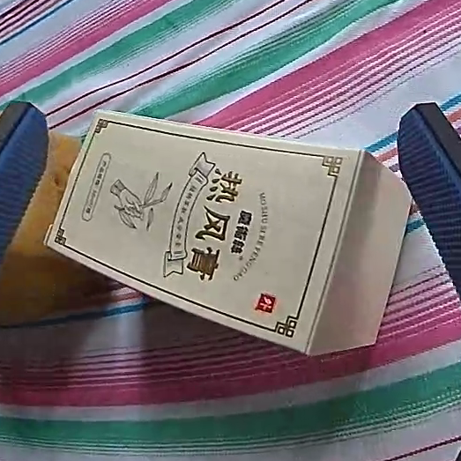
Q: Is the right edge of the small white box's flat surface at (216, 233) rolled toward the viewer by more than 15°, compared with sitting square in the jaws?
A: Yes.
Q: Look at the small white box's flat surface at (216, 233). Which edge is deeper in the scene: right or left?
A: Left.
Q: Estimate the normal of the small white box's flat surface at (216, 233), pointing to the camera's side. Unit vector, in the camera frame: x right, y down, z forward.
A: (-0.51, -0.13, -0.85)
